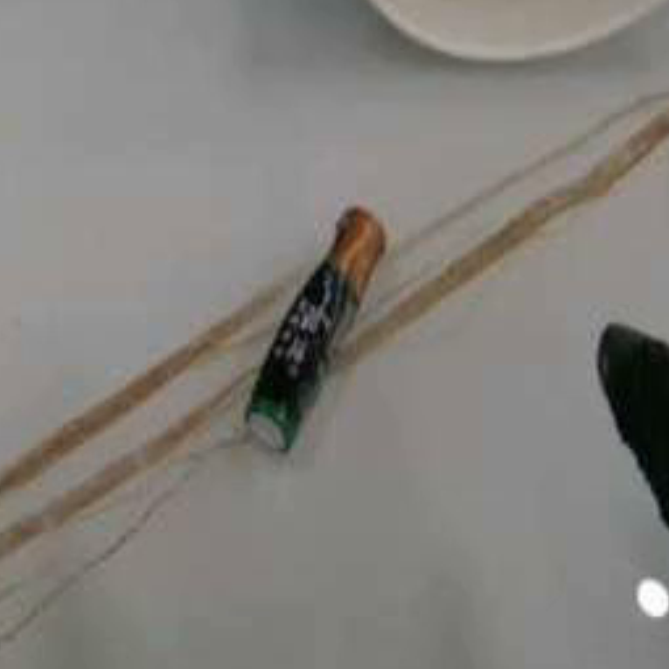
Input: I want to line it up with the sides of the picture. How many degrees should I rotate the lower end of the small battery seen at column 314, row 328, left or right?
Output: Turn it right by 27 degrees.
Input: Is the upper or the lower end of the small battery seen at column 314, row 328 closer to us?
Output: The lower end.
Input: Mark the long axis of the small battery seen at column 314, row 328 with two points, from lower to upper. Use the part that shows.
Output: column 258, row 437 and column 372, row 215
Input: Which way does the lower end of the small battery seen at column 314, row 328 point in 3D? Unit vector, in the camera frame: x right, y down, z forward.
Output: [-0.46, 0.71, -0.54]
